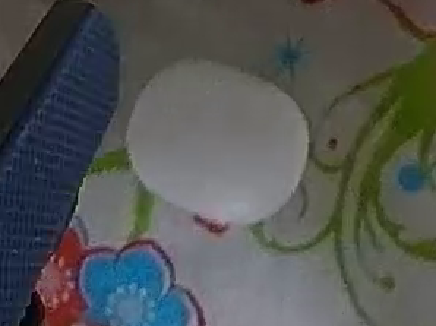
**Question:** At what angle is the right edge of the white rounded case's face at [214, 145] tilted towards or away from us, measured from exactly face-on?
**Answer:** Towards by 11 deg

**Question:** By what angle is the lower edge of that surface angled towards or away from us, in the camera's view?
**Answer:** Towards by 6 deg

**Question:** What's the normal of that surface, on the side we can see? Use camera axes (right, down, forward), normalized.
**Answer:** x=-0.19, y=-0.07, z=-0.98

